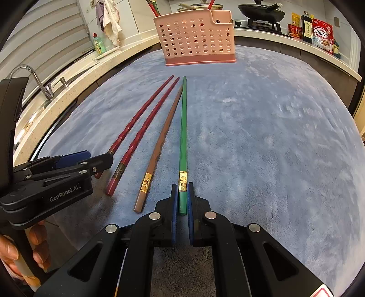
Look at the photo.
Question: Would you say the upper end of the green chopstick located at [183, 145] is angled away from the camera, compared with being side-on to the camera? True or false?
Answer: true

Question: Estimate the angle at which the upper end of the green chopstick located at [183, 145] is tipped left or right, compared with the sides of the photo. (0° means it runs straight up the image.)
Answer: 1° right

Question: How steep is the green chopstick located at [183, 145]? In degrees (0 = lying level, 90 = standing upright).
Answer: 1°

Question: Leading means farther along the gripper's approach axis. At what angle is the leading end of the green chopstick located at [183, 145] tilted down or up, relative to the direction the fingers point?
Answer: 39° up

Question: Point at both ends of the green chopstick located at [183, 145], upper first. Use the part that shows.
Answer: [184, 76] and [182, 215]

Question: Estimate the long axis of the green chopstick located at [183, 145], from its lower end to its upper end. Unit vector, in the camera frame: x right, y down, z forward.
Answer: (0.02, -0.79, 0.61)

